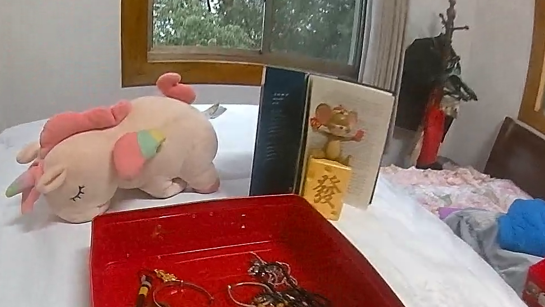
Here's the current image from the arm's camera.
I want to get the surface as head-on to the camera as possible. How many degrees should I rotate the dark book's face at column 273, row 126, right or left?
Turn it left by 51°.
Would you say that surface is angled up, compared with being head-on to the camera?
No.
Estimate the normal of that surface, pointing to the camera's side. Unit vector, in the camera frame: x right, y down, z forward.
[0.75, 0.28, -0.60]
